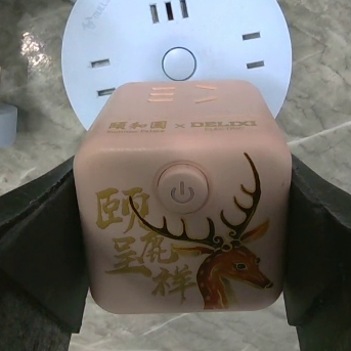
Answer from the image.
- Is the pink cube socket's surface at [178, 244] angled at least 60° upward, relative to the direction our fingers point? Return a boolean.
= False
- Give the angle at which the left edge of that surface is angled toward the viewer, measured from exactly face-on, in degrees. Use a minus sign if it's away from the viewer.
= -2
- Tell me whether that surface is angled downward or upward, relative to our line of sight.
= Down
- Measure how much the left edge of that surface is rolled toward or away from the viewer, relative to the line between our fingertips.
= 2° toward
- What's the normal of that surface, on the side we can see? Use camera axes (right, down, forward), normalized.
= x=-0.04, y=0.41, z=-0.91
